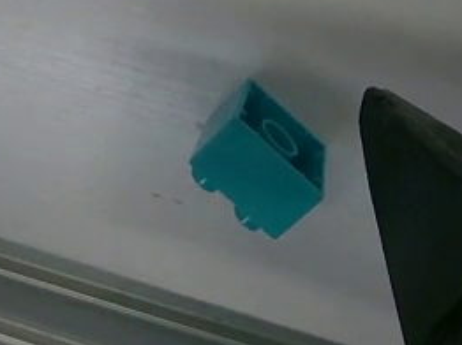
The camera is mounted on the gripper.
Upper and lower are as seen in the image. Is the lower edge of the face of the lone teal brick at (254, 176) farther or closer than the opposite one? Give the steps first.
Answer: Normal (right, down, forward): [-0.16, 0.45, -0.88]
Result: Farther
